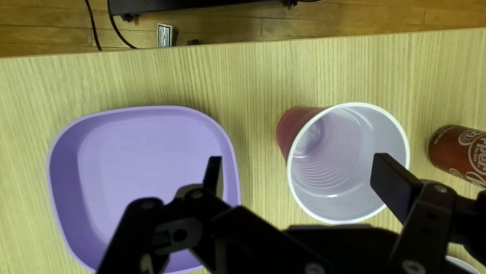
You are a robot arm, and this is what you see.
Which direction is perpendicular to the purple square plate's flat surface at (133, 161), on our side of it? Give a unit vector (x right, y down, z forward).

[0.11, 0.23, -0.97]

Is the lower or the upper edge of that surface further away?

Lower.

